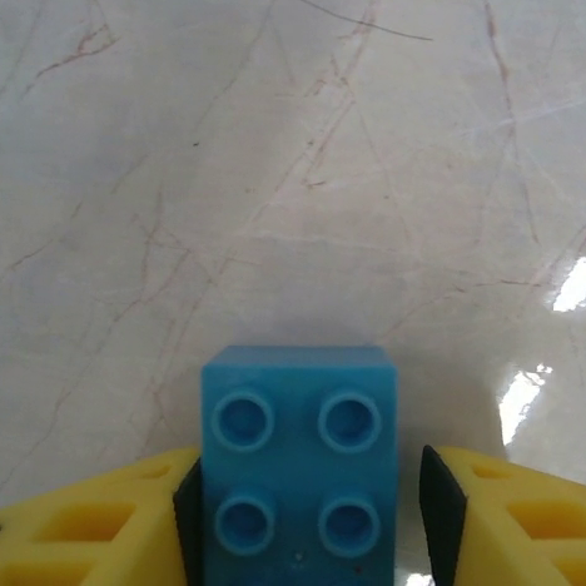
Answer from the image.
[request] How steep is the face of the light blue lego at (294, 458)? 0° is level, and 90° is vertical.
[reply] 2 degrees
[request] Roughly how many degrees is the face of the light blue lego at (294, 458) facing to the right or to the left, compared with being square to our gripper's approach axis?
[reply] to the left by 3 degrees
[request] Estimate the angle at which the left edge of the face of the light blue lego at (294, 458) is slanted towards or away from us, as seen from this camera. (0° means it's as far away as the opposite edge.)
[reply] away from us by 5 degrees
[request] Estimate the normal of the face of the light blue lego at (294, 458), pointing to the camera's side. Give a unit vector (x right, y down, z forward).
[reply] [-0.09, 0.04, -0.99]
